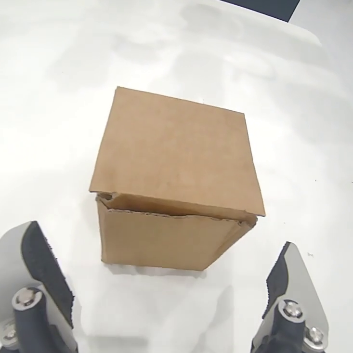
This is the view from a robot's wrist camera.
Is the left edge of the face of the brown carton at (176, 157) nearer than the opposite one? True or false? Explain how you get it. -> Normal (right, down, forward): x=0.19, y=-0.67, z=-0.72
Result: True
